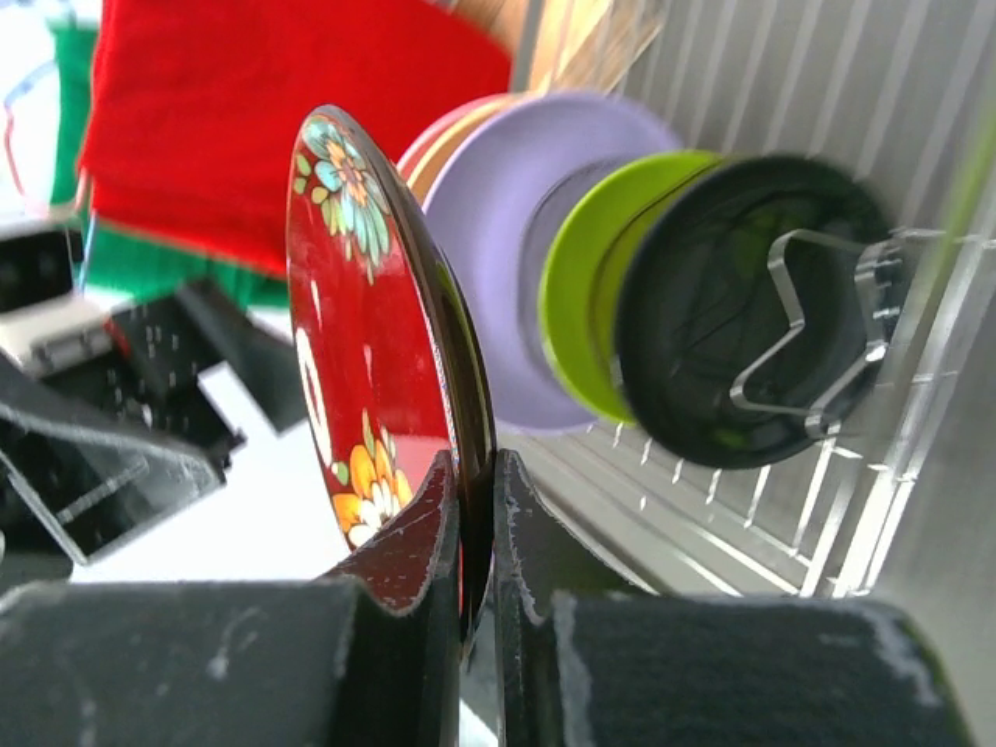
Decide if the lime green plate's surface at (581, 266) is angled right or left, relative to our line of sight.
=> right
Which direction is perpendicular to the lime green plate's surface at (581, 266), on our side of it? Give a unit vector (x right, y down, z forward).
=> x=0.18, y=0.27, z=-0.95
